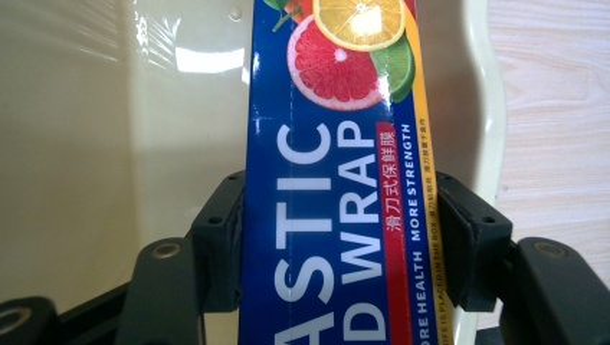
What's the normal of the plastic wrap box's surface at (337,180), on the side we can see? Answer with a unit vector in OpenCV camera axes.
(0.03, -0.18, -0.98)
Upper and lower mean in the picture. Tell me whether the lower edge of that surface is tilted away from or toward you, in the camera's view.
toward
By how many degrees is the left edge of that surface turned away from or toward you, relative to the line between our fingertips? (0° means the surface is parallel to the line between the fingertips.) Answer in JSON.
{"direction": "toward", "degrees": 2}
